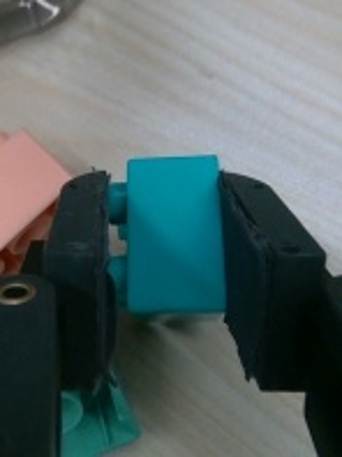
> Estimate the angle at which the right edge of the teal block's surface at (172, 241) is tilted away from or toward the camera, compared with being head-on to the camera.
2 deg away
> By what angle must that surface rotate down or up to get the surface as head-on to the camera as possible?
turn it 21 deg down
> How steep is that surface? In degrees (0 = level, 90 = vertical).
9 deg
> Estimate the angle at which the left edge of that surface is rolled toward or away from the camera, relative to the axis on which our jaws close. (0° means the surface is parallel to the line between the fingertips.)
4 deg away
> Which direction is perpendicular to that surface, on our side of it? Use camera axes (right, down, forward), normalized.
[0.03, -0.38, -0.92]
